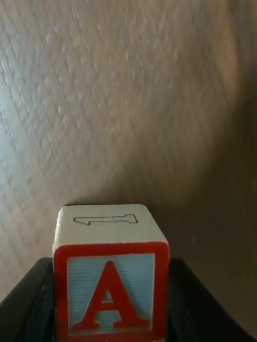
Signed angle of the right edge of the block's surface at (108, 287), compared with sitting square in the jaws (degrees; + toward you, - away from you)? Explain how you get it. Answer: Normal (right, down, forward): (0.14, 0.18, -0.97)
Line between the fingertips: (1.00, 0.01, 0.06)
Result: -5
